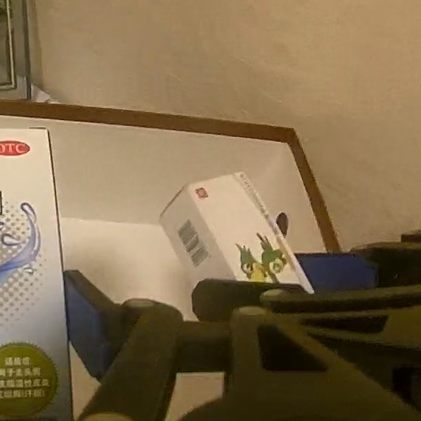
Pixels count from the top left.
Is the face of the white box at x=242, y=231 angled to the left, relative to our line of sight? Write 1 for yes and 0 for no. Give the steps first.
Normal (right, down, forward): (0.47, -0.53, -0.71)
Result: 0
